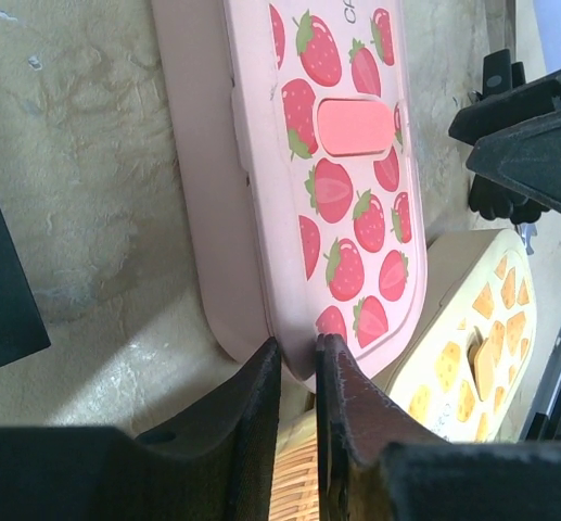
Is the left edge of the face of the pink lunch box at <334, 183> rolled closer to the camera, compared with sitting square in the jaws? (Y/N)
Y
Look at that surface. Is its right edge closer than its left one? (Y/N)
N
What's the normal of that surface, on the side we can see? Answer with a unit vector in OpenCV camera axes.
(0.71, 0.01, -0.71)
